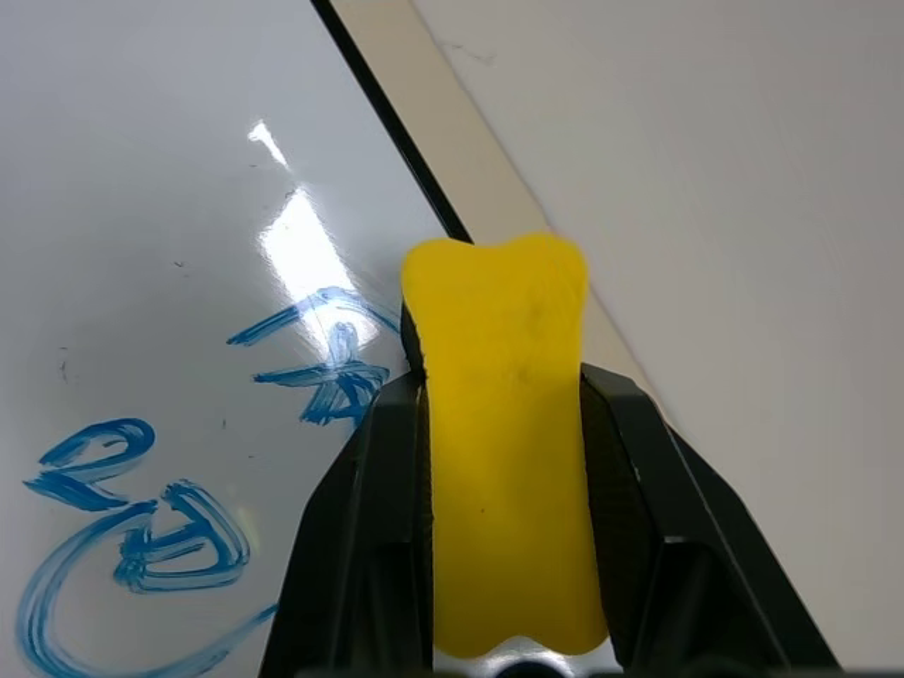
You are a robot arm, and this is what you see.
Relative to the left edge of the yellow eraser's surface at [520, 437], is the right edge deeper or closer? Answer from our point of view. Deeper.
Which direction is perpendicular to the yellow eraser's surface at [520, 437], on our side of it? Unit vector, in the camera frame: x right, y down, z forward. x=0.08, y=-0.28, z=-0.96
